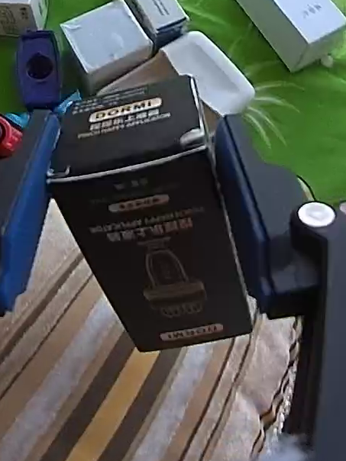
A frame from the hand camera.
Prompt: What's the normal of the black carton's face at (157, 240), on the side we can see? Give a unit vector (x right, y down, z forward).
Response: [0.08, 0.70, -0.71]

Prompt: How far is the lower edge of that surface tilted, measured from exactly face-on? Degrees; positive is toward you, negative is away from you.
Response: -46

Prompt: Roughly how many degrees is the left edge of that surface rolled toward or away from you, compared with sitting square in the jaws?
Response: toward me by 1°

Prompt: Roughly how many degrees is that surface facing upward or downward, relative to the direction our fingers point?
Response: downward by 1°

